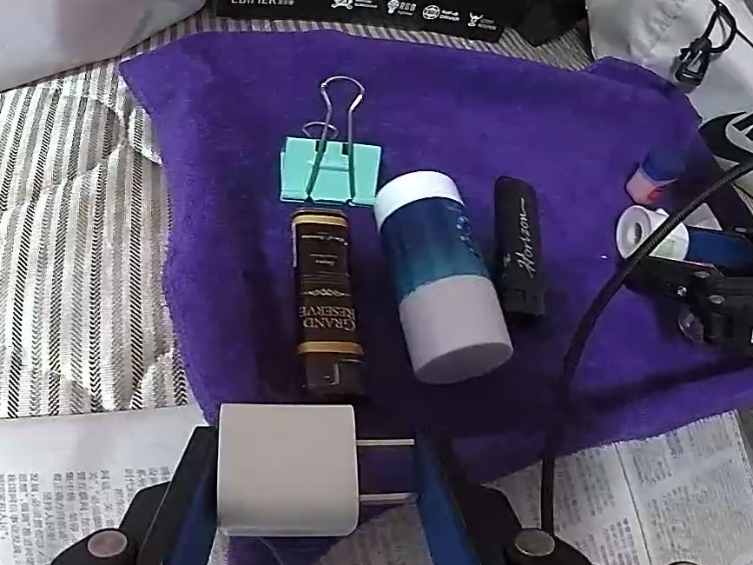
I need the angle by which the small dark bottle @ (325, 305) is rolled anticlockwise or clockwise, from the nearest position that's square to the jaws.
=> 6 deg anticlockwise
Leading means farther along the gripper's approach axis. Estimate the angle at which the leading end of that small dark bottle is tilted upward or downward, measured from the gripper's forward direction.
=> 45 deg upward
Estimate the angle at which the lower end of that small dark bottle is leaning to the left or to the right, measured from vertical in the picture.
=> 5 deg to the right
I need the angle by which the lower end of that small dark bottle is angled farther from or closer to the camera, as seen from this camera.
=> 30 deg closer to the camera
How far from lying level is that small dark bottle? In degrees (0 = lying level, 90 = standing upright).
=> 0 deg
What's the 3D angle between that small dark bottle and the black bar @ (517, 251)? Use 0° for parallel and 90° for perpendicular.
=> 15 deg
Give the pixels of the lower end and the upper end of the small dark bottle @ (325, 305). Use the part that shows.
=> (334, 403) and (315, 206)
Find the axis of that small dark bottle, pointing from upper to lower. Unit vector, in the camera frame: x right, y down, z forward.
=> (0.13, 0.85, -0.51)
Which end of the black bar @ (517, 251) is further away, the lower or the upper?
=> The upper end
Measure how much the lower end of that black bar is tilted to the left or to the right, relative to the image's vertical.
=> 3 deg to the right
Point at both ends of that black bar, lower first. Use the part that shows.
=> (520, 326) and (512, 176)
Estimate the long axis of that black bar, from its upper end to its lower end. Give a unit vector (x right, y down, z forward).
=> (-0.13, 0.81, -0.58)
